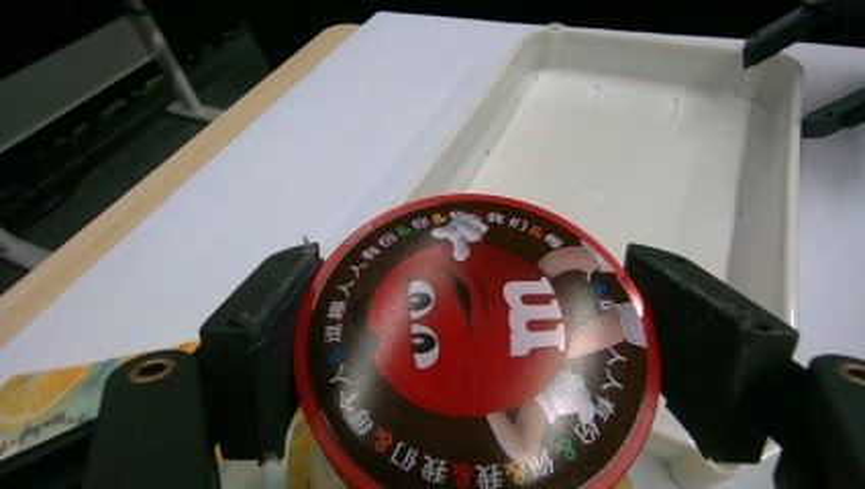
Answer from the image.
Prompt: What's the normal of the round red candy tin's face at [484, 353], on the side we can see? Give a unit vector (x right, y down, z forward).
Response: [0.00, -0.50, -0.87]

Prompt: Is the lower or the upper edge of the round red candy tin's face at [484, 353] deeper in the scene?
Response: The upper edge

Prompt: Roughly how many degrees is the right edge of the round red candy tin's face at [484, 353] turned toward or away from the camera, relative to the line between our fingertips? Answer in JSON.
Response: {"direction": "none", "degrees": 0}

